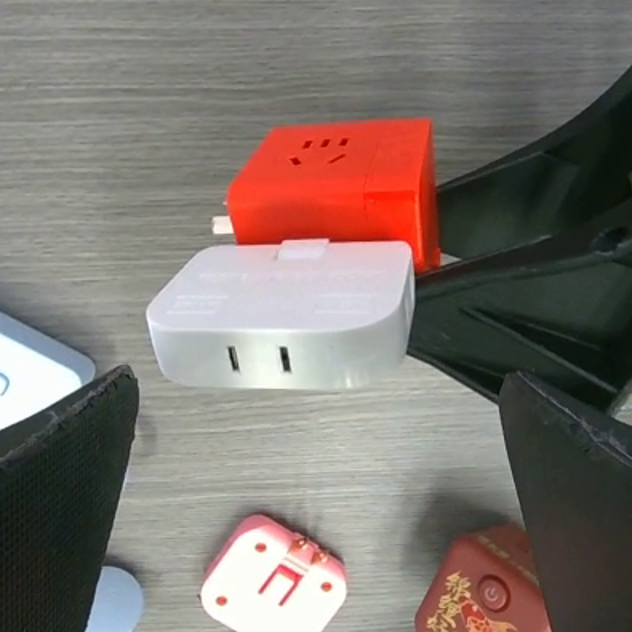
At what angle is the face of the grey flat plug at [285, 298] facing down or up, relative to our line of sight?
62 degrees up

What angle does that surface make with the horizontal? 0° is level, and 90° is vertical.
72 degrees

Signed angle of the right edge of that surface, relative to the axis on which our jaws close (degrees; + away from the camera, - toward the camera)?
-6

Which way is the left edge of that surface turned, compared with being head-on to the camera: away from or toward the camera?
Away from the camera

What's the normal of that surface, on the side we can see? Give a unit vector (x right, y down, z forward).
(-0.12, -0.86, -0.49)

